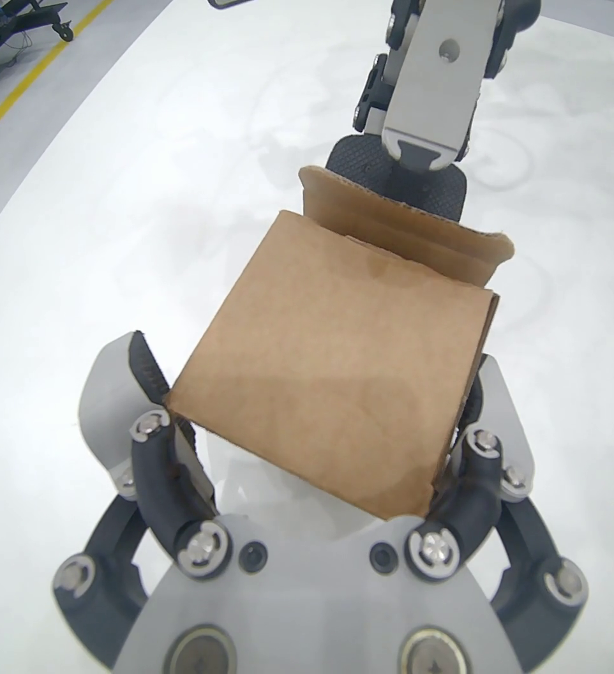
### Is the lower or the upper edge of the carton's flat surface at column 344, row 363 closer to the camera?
the lower edge

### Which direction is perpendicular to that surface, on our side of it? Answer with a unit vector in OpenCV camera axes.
x=-0.01, y=-0.41, z=-0.91

